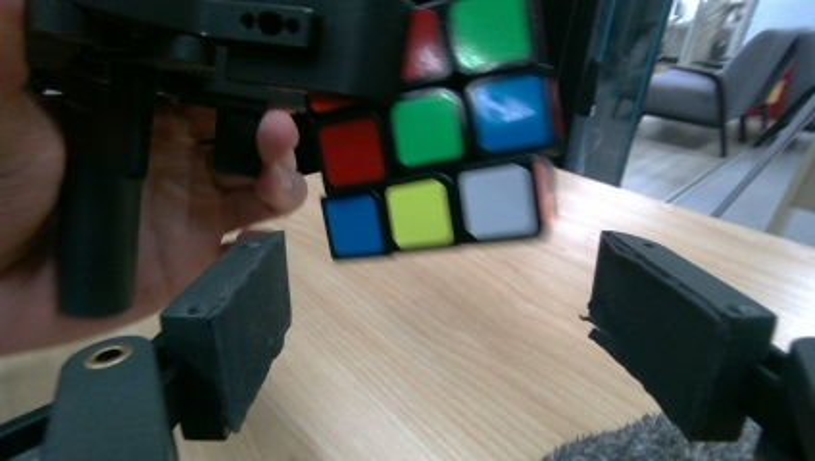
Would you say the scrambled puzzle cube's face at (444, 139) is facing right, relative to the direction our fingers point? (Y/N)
N
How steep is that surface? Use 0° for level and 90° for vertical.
74 deg
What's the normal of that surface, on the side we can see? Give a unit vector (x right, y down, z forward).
[-0.19, 0.21, -0.96]
